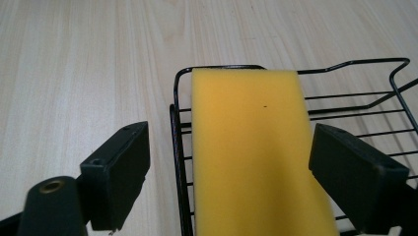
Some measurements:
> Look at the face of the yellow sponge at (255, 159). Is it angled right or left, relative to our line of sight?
right
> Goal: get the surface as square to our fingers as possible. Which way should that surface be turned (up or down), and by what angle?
turn it down by 41 degrees
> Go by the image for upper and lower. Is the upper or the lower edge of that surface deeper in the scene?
upper
